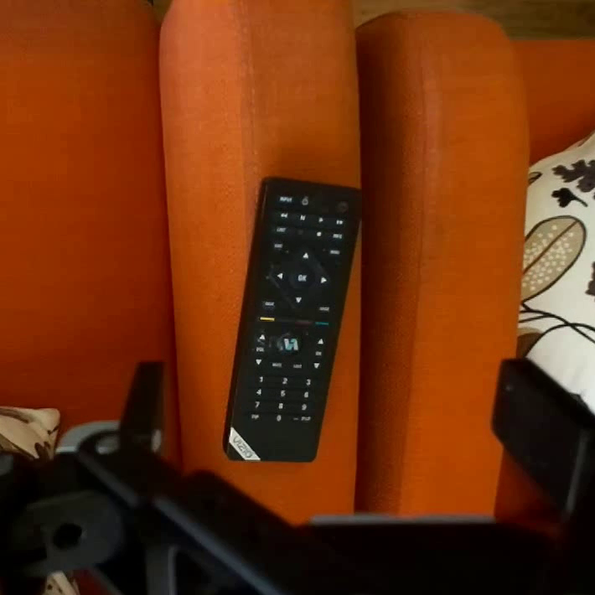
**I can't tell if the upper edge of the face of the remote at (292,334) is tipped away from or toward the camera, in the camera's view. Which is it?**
Toward

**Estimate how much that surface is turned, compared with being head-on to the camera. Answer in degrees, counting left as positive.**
-19

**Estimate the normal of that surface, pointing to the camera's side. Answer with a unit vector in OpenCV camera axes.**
(0.33, 0.22, -0.92)

